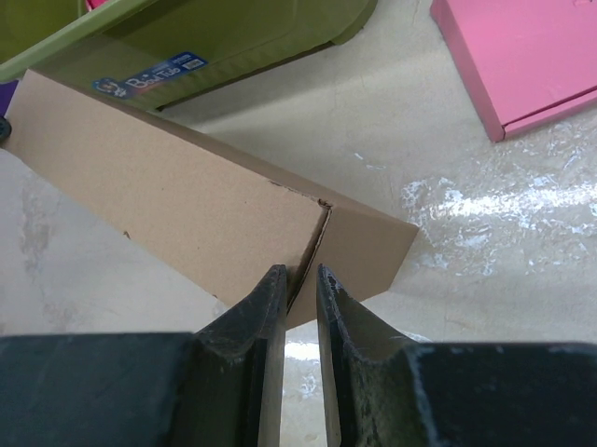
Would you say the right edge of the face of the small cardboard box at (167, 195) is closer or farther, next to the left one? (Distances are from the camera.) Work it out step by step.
Normal (right, down, forward): (-0.46, -0.12, -0.88)
Result: Closer.

